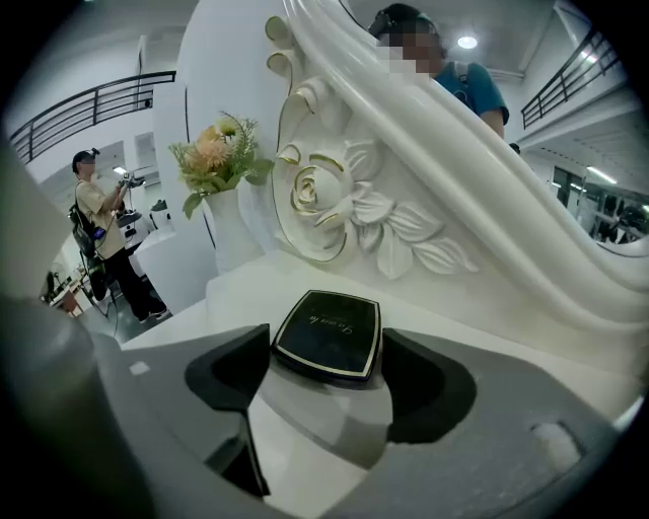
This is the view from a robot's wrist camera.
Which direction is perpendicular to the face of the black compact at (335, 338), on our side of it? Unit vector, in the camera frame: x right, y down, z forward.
x=-0.09, y=-0.86, z=-0.50
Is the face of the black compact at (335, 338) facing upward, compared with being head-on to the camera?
Yep.
